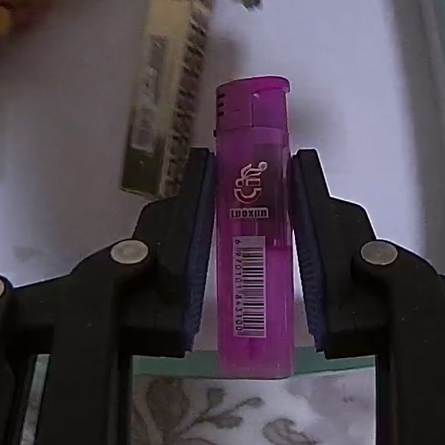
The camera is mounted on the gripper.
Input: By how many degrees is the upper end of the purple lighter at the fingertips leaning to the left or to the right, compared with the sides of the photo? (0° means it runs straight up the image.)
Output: 0°
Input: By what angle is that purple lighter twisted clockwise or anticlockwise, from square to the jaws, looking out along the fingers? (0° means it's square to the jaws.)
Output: 0°
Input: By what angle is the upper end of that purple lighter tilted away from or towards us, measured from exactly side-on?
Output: away from us by 1°
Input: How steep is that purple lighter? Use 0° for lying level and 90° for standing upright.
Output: 10°
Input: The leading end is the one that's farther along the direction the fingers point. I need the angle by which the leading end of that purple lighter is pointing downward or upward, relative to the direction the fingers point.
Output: upward by 52°
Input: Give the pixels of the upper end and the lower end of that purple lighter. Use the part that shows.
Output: [253, 76] and [252, 378]
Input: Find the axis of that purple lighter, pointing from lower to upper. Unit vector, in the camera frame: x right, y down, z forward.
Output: x=0.02, y=-1.00, z=0.02
